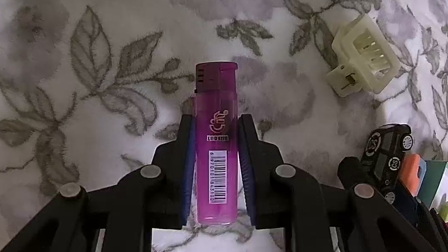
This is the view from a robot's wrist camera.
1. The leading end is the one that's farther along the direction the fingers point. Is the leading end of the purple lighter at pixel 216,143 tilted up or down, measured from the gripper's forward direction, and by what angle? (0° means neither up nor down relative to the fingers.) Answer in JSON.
{"direction": "up", "degrees": 61}
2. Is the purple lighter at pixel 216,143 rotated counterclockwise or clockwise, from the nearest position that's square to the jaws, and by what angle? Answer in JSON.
{"direction": "counterclockwise", "degrees": 1}
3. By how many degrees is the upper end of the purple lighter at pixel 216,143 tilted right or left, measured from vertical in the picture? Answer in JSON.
{"direction": "left", "degrees": 1}
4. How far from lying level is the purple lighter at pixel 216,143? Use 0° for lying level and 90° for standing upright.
1 deg.
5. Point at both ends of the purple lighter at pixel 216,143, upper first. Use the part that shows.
214,62 and 217,224
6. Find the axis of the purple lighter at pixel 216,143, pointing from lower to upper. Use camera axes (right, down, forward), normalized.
[-0.02, -1.00, -0.03]
